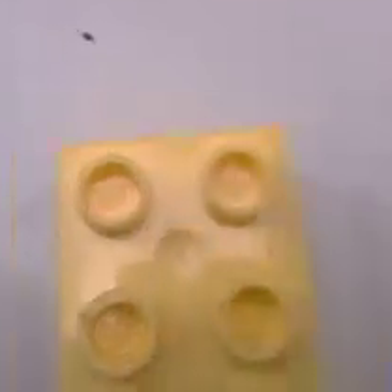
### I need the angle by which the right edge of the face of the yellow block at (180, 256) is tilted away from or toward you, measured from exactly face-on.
3 degrees away.

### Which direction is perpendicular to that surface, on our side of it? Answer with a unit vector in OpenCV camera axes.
x=0.06, y=-0.19, z=-0.98

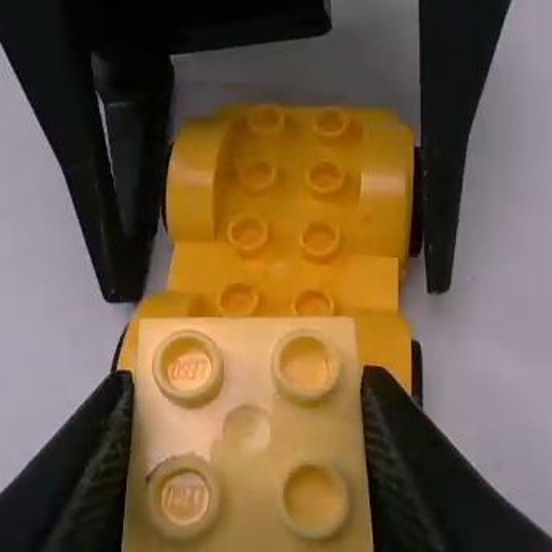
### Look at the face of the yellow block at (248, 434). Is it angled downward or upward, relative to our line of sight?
Up.

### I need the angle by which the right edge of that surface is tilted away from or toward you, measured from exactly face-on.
2 degrees toward.

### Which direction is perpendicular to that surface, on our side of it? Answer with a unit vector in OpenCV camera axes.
x=0.00, y=-0.40, z=-0.92

